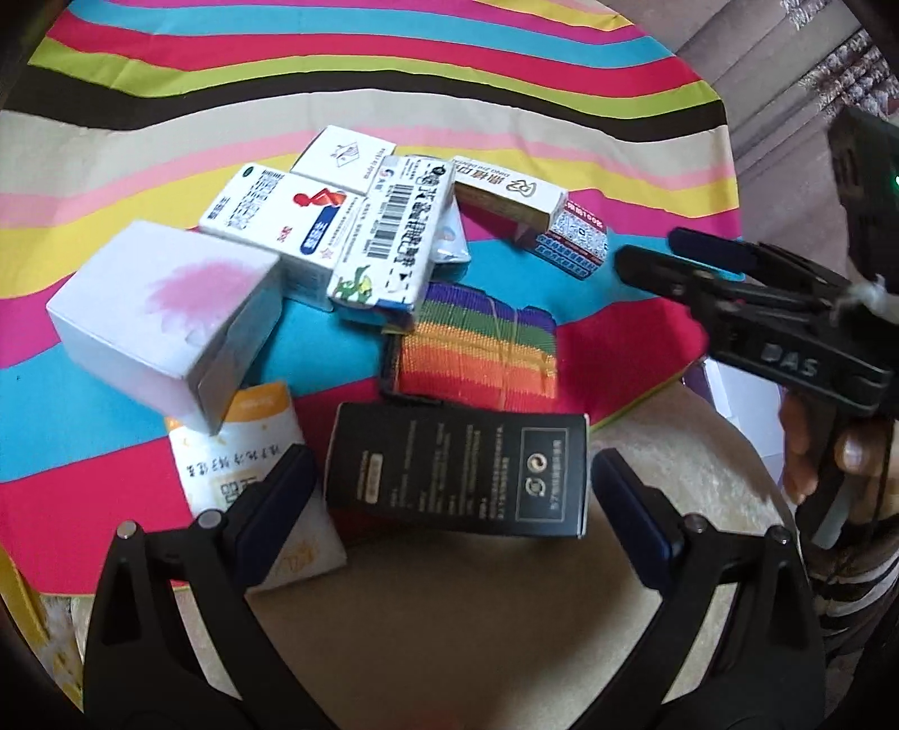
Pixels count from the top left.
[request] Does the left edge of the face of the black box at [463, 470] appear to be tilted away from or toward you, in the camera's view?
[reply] Away from me.
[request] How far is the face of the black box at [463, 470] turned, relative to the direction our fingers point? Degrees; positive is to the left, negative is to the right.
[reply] 15
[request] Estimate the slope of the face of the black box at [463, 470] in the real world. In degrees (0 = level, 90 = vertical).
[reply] 32°.
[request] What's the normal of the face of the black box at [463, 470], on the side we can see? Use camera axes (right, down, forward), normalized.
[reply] [-0.19, -0.40, -0.89]
